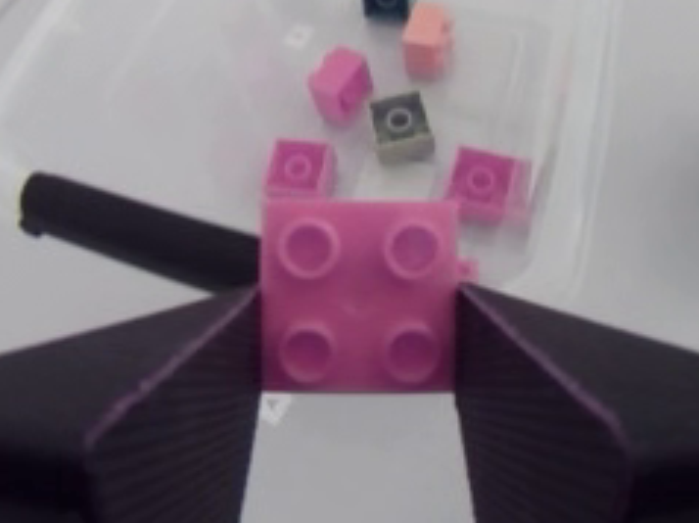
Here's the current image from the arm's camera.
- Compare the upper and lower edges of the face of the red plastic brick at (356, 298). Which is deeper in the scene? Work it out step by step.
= Normal (right, down, forward): (0.01, 0.09, -1.00)
Result: lower
